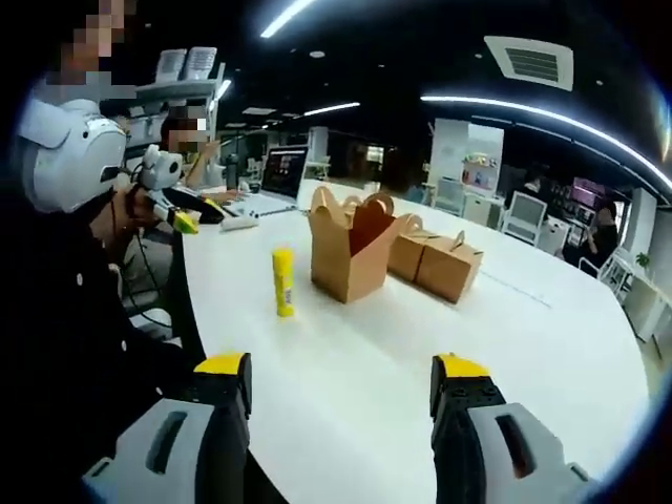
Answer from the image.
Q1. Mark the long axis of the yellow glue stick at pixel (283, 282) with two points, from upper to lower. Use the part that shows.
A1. (282, 248) and (285, 316)

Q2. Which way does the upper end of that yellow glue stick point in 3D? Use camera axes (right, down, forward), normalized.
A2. (0.08, -0.92, -0.39)

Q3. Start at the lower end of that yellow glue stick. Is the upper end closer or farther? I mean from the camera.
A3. closer

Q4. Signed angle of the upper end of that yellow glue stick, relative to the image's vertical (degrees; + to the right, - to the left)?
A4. -3

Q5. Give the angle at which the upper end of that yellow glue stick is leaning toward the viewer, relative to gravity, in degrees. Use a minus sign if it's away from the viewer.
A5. -1

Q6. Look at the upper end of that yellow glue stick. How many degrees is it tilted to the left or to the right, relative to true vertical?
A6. right by 1°

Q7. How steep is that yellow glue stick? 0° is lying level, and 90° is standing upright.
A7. 89°

